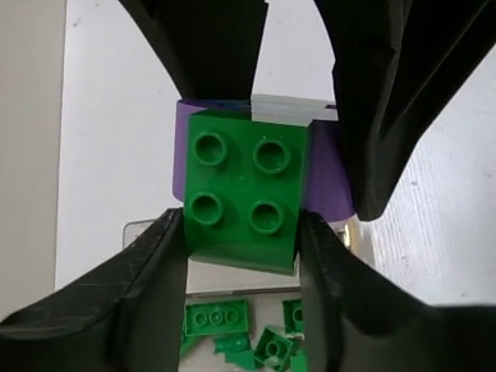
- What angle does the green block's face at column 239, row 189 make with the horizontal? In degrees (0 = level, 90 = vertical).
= 29 degrees.
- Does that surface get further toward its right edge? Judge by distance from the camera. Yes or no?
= No.
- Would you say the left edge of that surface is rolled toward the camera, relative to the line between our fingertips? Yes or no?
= No.
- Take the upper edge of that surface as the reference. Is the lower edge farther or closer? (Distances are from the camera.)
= Farther.
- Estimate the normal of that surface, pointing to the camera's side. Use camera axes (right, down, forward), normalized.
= x=-0.19, y=0.20, z=-0.96
